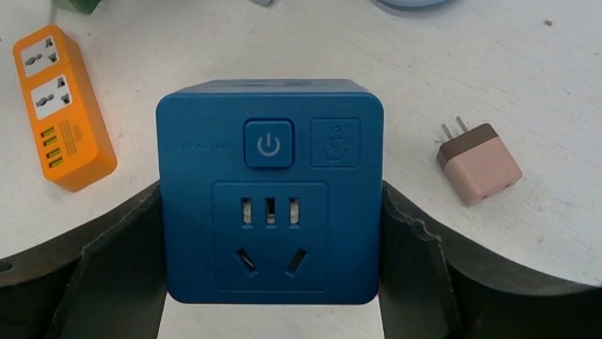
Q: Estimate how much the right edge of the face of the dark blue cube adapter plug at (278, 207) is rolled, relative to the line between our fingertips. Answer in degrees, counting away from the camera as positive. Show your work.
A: Normal (right, down, forward): [-0.02, 0.23, -0.97]
Line between the fingertips: [1.00, 0.01, 0.01]
Result: -2
